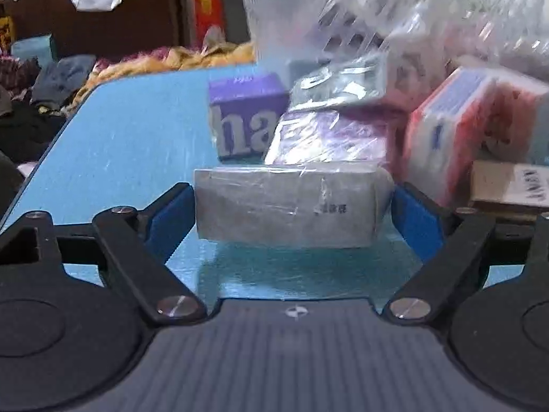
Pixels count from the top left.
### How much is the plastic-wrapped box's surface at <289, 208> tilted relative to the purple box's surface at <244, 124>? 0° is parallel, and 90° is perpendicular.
28 deg.

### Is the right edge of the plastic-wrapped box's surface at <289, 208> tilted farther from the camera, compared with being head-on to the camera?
Nope.

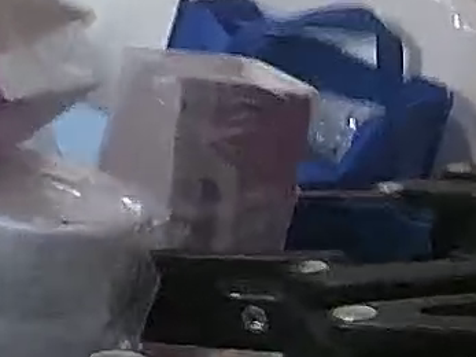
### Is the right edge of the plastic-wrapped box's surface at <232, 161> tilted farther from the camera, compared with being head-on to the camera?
Yep.

